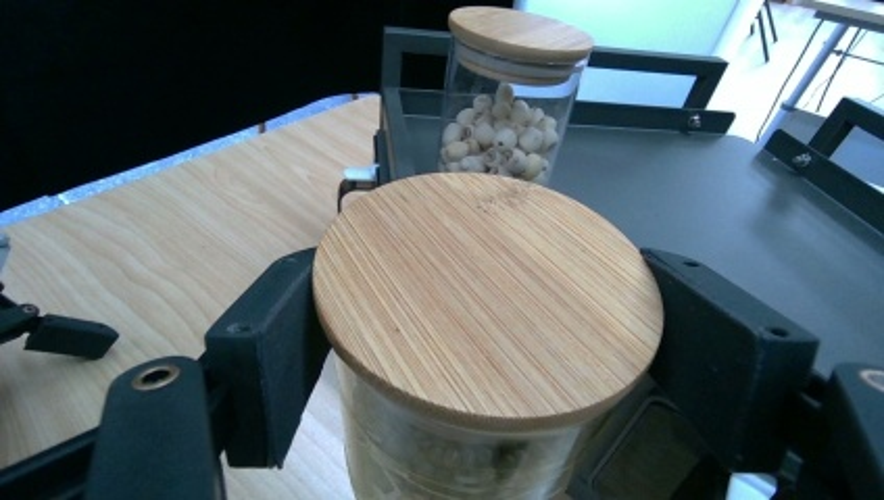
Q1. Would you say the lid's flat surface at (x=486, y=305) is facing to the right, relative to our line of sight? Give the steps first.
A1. Normal (right, down, forward): x=0.07, y=-0.74, z=-0.67
Result: Yes

